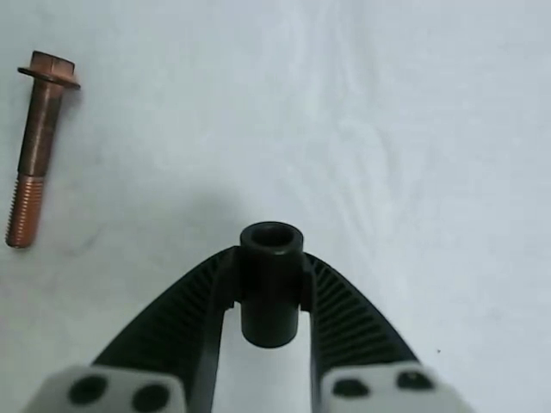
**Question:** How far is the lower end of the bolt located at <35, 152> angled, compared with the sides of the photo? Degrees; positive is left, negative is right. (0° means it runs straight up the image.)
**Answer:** 11

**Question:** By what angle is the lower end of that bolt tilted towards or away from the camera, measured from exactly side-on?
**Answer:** Away by 10 degrees

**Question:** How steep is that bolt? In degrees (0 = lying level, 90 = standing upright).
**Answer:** 5 degrees

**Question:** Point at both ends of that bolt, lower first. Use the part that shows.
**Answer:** <18, 247> and <54, 56>

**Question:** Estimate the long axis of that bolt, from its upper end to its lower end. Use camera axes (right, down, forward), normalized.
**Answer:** [-0.27, 0.95, 0.15]

